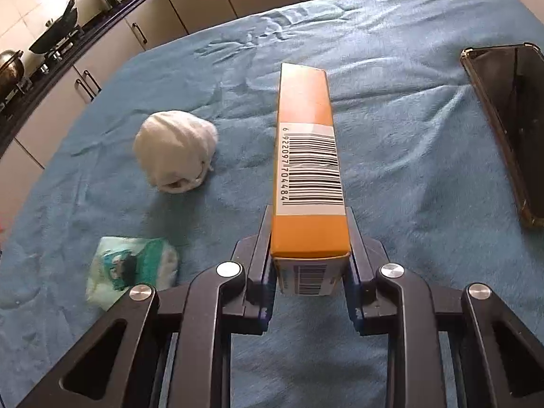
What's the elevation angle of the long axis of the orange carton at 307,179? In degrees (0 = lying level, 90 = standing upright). 1 degree
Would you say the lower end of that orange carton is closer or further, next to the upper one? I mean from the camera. closer
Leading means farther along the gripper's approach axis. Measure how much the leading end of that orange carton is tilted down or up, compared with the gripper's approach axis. 32 degrees up
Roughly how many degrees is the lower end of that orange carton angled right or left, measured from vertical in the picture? 2 degrees right
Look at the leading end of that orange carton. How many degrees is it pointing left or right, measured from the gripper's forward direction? 2 degrees left
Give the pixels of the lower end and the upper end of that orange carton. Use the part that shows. 311,295 and 303,62
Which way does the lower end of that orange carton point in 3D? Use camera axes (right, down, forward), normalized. [-0.04, 0.86, -0.50]
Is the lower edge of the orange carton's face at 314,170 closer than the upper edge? yes
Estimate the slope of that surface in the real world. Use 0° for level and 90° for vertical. 22 degrees
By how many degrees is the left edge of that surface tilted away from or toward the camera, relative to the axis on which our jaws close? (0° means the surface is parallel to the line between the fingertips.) 5 degrees toward the camera
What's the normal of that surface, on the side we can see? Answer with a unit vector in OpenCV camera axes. [0.00, -0.52, -0.85]
